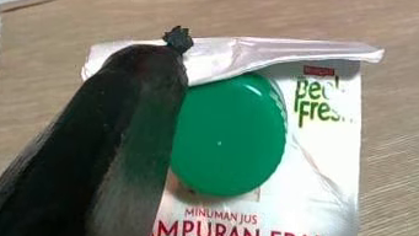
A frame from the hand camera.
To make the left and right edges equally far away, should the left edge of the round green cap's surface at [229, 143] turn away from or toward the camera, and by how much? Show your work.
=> Normal (right, down, forward): x=-0.07, y=0.25, z=-0.97
Result: Turn it 2° toward the camera
